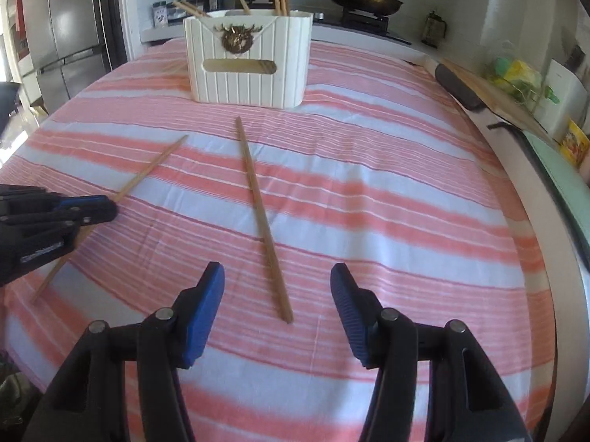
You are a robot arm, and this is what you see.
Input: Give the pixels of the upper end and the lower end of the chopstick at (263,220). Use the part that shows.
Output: (238,117) and (290,323)
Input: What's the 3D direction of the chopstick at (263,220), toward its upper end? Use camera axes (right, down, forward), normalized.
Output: (-0.28, -0.80, 0.54)
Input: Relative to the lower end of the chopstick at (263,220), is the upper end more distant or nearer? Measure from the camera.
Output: More distant
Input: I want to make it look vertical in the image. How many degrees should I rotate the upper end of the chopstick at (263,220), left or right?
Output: Turn it 14° right
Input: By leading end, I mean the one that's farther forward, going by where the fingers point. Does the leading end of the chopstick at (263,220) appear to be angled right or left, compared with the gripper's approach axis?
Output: Left
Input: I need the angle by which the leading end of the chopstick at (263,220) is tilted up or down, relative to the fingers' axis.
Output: 36° up
